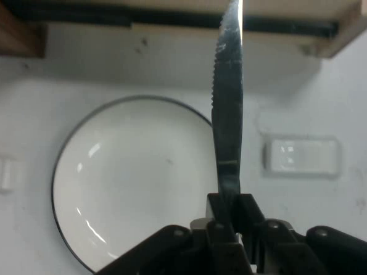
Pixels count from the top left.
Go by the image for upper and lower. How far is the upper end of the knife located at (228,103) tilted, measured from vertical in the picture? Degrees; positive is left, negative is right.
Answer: -1
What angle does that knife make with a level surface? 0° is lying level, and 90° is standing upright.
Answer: 14 degrees
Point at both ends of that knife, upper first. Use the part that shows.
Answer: (231,0) and (226,199)
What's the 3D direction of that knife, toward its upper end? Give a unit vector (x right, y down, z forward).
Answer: x=0.00, y=-0.99, z=-0.12
